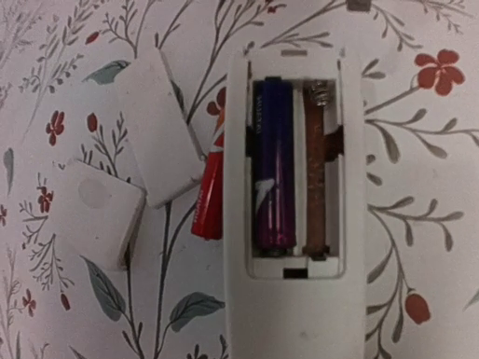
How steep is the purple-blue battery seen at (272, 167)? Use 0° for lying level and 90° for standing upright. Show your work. Ends: lower (275, 256); upper (271, 78)
Axis, upper to lower (right, down, forward): [0.02, 0.99, -0.14]
Up: [-0.35, -0.13, -0.93]
Result: 0°
